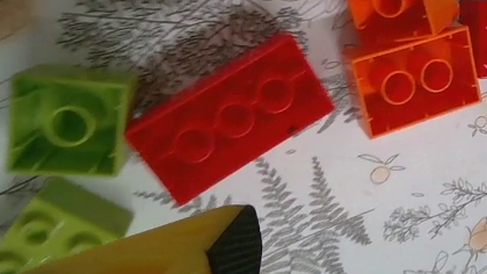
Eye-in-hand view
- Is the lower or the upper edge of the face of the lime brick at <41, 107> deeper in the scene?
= the lower edge
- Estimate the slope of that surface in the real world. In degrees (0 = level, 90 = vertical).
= 2°
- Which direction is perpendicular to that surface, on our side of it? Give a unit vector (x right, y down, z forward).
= (0.02, 0.36, -0.93)
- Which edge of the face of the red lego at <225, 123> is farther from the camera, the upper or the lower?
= the lower edge
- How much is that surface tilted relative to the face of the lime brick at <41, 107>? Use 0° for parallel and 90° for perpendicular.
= 2°
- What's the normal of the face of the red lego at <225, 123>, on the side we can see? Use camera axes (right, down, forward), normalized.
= (0.01, 0.33, -0.94)
